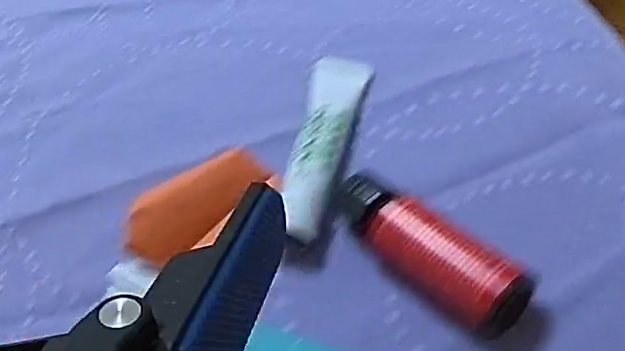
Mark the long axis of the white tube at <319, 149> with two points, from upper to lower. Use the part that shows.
<342, 58> and <298, 241>

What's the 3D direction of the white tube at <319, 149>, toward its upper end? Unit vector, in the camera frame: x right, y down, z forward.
x=0.18, y=-0.73, z=0.66

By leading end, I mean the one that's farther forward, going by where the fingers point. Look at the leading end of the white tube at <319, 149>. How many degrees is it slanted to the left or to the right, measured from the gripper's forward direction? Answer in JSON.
{"direction": "none", "degrees": 0}

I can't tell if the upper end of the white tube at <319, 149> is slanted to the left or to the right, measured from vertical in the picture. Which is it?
Right

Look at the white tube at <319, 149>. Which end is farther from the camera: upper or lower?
Upper

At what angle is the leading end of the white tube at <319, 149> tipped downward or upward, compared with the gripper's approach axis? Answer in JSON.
{"direction": "up", "degrees": 19}

